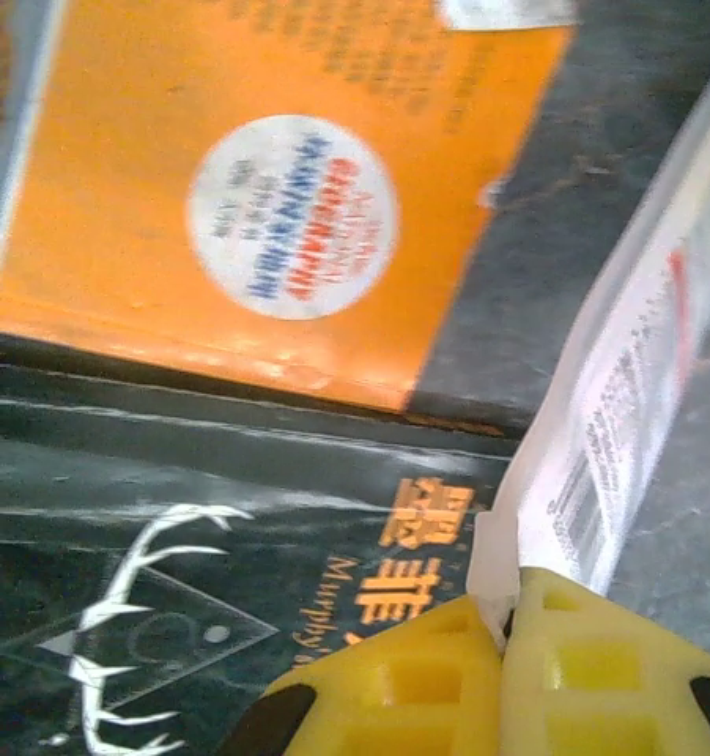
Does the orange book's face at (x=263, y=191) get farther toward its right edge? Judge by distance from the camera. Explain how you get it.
Normal (right, down, forward): (0.31, 0.41, -0.86)
Result: Yes
